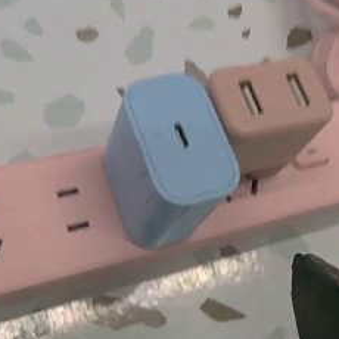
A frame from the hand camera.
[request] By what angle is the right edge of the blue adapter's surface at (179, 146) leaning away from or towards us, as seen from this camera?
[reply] away from us by 16°
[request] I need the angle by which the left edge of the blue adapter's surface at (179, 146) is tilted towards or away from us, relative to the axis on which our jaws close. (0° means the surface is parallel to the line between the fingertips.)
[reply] towards us by 12°
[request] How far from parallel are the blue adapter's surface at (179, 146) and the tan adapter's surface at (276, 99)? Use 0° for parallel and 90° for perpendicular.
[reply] 1°
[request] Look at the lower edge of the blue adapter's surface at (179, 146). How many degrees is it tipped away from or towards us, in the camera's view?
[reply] towards us by 26°
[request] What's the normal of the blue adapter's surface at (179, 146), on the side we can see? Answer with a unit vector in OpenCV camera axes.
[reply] (0.24, -0.39, -0.89)
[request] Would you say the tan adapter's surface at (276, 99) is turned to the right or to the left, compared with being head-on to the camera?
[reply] to the right
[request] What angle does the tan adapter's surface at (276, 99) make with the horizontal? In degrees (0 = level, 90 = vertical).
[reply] 1°
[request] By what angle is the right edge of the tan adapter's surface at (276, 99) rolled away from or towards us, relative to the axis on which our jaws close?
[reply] away from us by 13°
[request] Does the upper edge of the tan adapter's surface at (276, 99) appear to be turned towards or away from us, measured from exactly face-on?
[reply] away from us
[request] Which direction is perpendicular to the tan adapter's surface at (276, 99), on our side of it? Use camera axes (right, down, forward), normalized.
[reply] (0.26, -0.40, -0.88)
